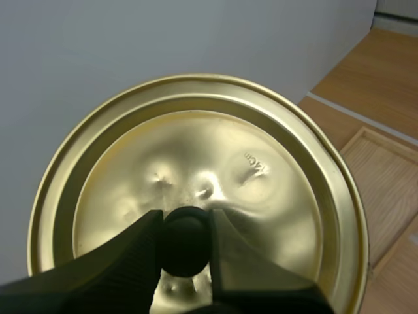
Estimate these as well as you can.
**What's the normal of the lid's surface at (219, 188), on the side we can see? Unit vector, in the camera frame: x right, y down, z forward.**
(-0.11, -0.13, -0.99)

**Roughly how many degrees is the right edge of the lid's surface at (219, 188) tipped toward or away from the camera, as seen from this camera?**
Toward the camera by 4°.

